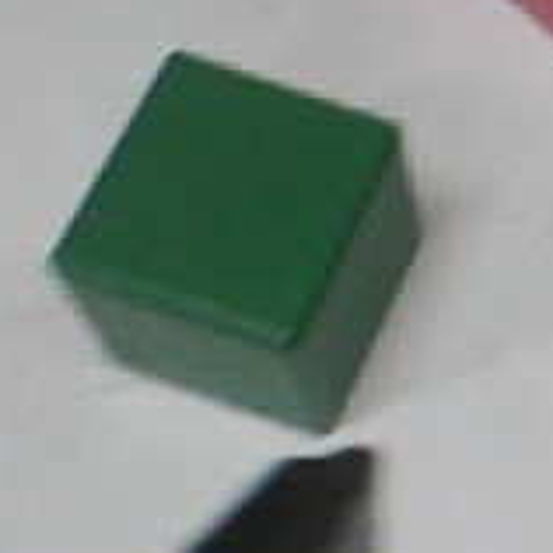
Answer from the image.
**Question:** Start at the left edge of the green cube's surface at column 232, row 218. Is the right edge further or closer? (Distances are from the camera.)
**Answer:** closer

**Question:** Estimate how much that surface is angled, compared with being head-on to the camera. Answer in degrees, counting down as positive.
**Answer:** -25

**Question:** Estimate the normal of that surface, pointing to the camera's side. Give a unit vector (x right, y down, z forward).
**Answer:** [-0.17, -0.38, -0.91]

